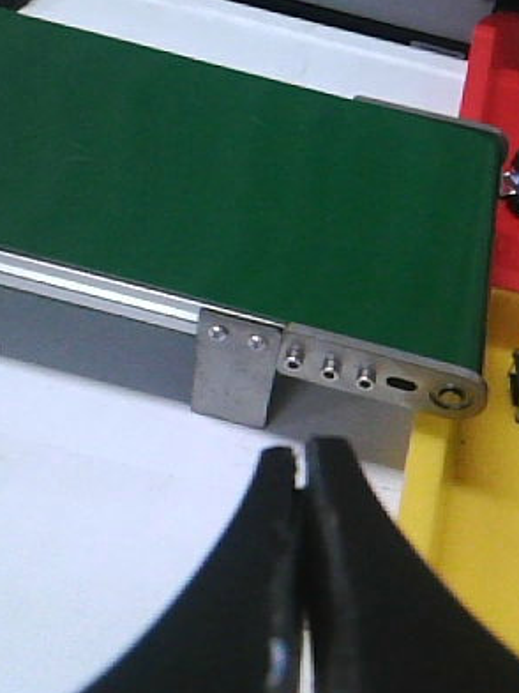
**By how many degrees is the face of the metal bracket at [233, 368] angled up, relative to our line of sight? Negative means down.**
-51

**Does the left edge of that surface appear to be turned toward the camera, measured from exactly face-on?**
No

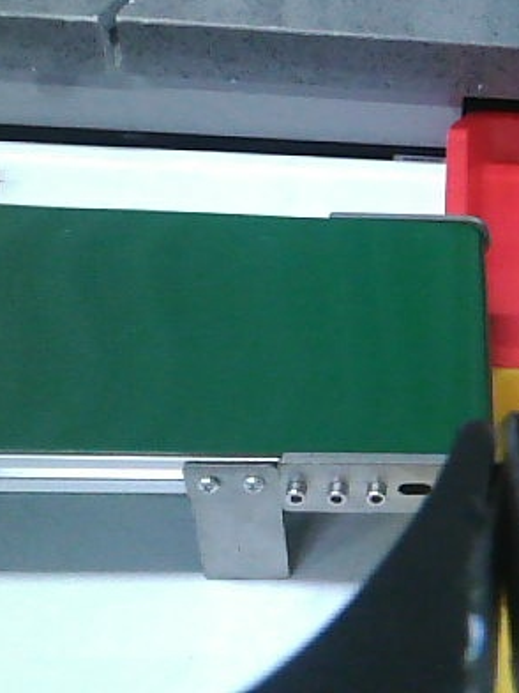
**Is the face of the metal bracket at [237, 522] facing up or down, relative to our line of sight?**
Down

